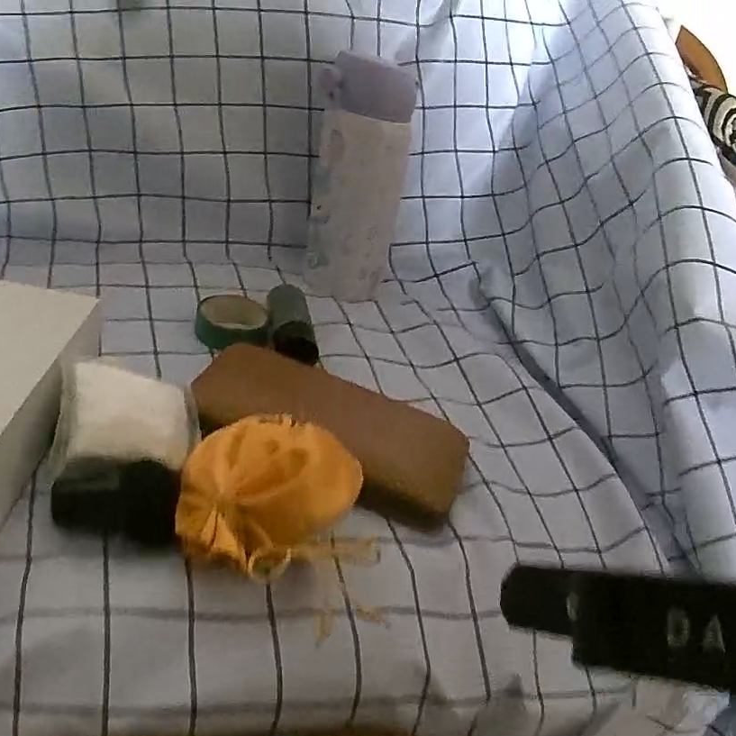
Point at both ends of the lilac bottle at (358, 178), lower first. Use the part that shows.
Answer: (336, 300) and (373, 56)
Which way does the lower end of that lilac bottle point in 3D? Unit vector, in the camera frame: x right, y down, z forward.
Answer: x=-0.25, y=0.83, z=0.50
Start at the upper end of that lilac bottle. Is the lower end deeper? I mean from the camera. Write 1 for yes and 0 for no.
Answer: 1
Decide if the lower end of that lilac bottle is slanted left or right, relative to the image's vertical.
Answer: left
